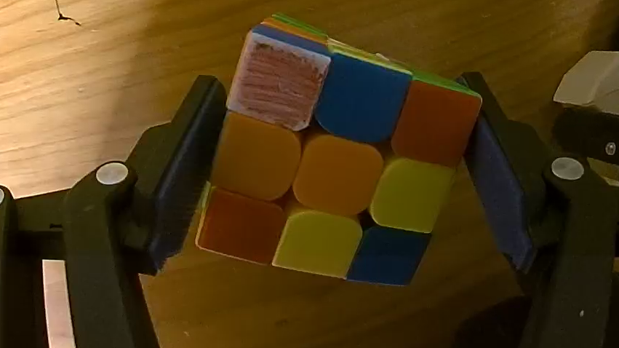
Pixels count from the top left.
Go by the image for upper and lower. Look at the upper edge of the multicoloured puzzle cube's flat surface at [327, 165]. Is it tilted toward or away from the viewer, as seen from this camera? toward
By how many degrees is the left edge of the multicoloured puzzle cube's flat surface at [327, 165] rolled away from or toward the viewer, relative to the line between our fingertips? 6 deg toward
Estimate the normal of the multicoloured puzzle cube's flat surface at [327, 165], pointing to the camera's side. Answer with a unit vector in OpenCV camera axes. (0.07, 0.40, -0.91)
